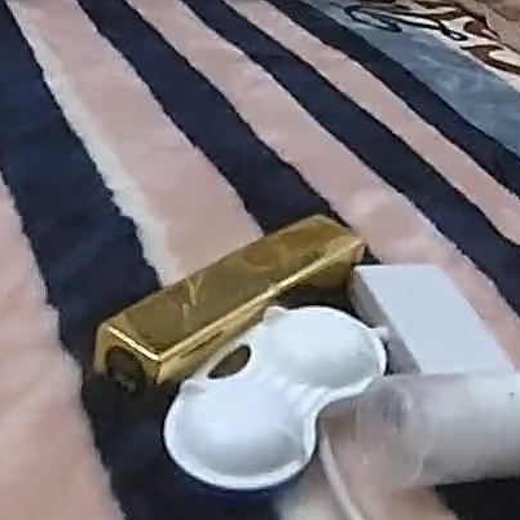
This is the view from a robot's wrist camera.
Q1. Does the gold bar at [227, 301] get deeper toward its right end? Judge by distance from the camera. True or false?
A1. True

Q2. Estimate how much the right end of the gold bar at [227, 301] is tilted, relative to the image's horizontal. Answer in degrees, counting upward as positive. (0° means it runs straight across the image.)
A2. 30

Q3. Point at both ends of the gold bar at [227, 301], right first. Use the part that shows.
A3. [357, 228] and [99, 378]

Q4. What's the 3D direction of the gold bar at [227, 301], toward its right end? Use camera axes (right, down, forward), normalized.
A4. (0.60, -0.32, 0.73)

